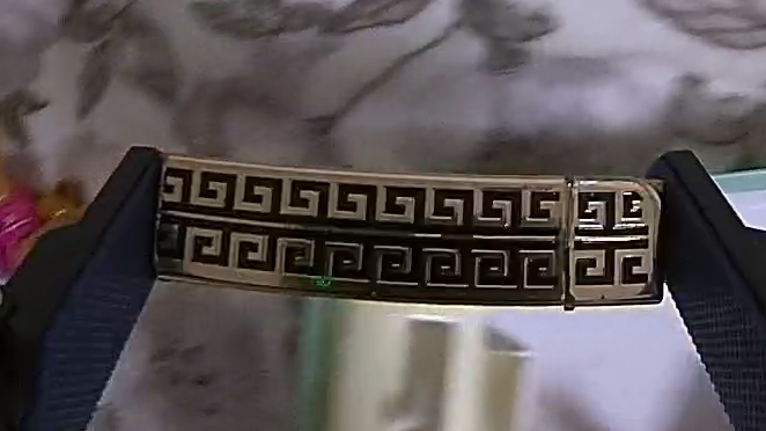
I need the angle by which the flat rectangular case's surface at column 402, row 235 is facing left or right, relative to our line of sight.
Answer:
left by 1 degree
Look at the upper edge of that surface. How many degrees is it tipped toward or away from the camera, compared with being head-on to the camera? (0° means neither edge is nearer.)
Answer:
away by 3 degrees
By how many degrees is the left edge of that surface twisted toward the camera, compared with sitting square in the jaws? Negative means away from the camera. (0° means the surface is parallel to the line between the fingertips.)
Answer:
-1
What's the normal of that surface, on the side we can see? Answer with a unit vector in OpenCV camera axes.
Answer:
(-0.04, -0.08, -1.00)
